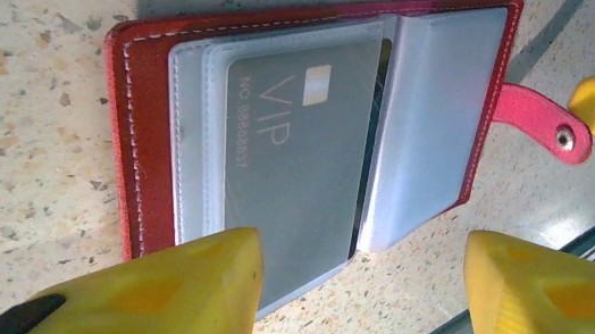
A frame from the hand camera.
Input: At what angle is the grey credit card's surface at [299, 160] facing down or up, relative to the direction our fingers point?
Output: 4° down
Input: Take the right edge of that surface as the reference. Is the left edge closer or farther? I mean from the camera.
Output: closer
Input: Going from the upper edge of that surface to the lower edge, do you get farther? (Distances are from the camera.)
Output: yes
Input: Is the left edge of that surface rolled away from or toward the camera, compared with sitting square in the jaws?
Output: toward the camera
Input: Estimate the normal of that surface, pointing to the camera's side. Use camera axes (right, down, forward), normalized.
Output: x=0.57, y=0.50, z=-0.66
